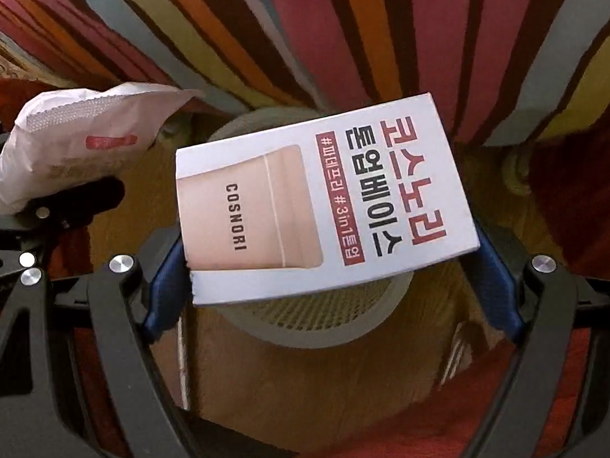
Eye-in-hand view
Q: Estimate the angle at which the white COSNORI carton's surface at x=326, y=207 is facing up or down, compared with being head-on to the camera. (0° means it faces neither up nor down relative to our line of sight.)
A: 8° up
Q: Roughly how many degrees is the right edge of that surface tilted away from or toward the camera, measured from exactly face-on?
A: 5° toward the camera
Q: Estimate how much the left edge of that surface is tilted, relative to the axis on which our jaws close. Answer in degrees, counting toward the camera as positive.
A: -4
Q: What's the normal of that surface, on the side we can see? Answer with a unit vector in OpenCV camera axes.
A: (-0.14, -0.07, -0.99)
